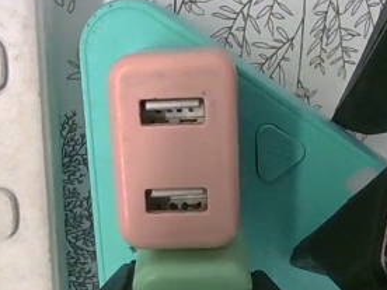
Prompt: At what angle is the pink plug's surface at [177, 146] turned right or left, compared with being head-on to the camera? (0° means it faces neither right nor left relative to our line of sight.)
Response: Left by 6°

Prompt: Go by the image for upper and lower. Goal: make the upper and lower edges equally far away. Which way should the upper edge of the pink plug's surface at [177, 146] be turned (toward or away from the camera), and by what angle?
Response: Turn it away from the camera by 7°

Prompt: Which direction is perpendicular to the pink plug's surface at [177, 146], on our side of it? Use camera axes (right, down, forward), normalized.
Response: [-0.07, 0.12, -0.99]

